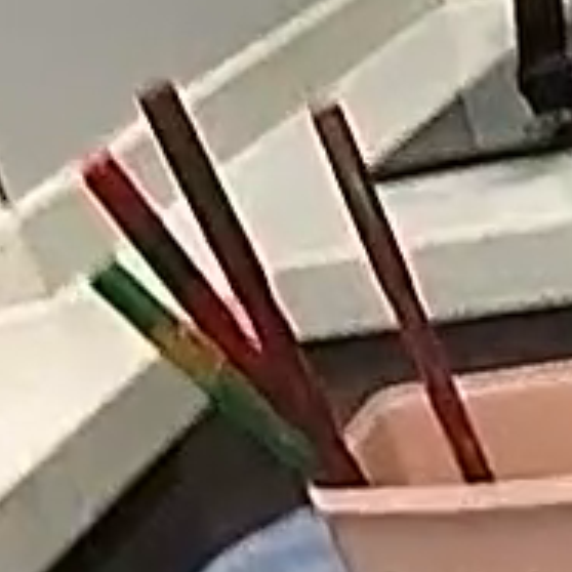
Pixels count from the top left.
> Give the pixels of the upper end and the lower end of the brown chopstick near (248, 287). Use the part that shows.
(155, 84) and (344, 489)
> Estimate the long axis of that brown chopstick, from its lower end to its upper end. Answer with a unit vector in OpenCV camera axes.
(-0.41, -0.88, -0.25)
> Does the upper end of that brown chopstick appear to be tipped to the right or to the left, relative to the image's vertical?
left
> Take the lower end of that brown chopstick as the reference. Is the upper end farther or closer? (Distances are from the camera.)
closer
